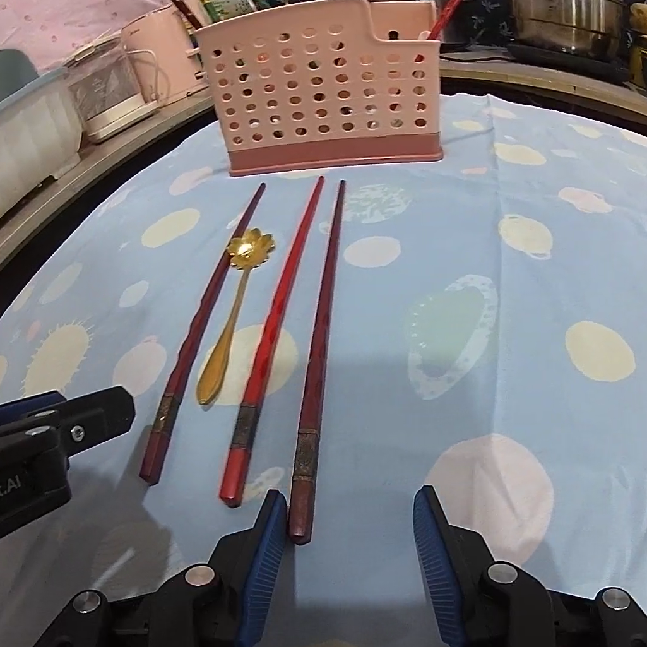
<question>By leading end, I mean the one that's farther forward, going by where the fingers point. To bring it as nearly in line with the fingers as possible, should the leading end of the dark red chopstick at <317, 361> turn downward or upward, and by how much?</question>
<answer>Turn it down by 43 degrees</answer>
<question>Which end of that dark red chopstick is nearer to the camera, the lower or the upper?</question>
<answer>Lower</answer>
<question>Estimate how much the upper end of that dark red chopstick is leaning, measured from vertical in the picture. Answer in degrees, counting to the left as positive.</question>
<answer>-7</answer>
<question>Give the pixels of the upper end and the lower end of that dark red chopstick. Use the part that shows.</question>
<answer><342, 180> and <297, 544></answer>
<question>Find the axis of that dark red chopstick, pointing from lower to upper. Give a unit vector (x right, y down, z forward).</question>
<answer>x=0.09, y=-0.72, z=0.69</answer>
